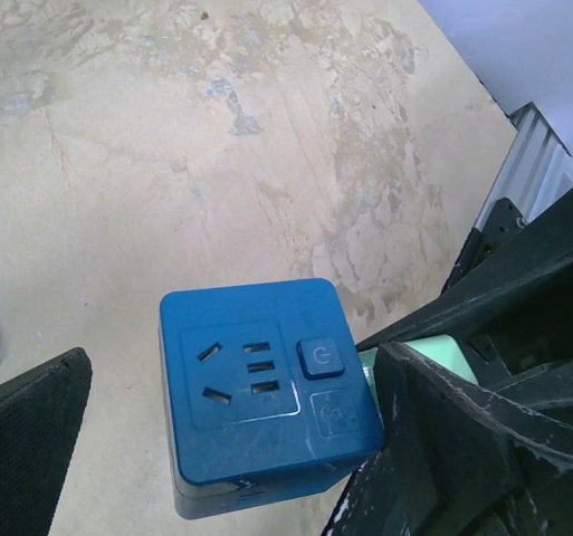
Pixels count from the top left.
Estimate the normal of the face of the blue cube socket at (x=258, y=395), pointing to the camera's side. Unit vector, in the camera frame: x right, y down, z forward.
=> (0.23, -0.56, -0.80)
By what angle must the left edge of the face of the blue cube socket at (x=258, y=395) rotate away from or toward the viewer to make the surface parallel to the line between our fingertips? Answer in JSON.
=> {"turn": "away", "degrees": 10}
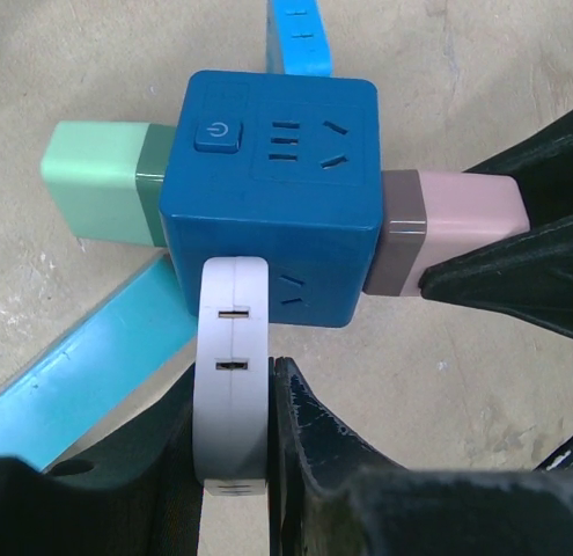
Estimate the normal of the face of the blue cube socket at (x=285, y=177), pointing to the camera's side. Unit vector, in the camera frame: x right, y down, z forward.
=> (0.04, -0.48, -0.88)
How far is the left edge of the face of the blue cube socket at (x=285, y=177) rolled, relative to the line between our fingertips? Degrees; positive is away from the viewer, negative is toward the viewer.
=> 0
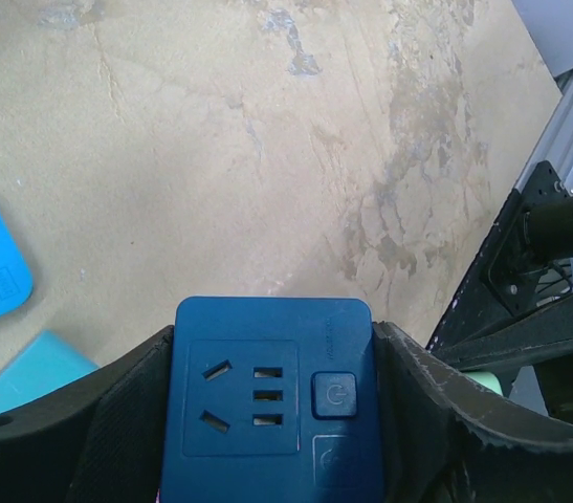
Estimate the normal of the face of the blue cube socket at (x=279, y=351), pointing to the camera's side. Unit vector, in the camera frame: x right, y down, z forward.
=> (0.08, -0.46, -0.89)
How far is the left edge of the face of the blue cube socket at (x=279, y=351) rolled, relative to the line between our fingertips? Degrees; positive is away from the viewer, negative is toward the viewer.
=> -6
